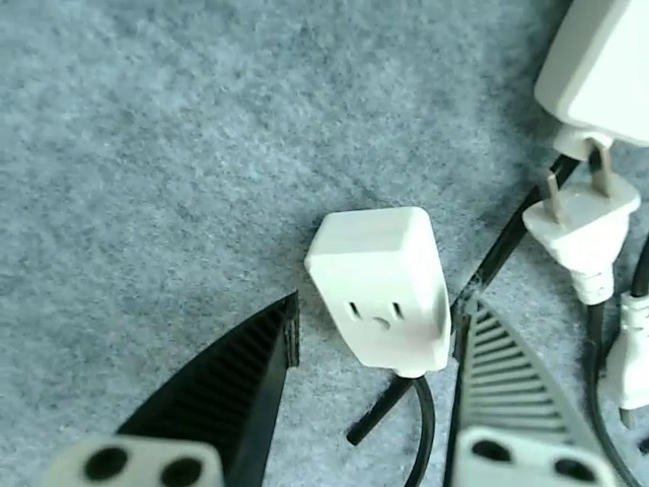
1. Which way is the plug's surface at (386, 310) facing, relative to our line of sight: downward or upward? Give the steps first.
Normal (right, down, forward): x=-0.25, y=0.65, z=-0.72
Result: down
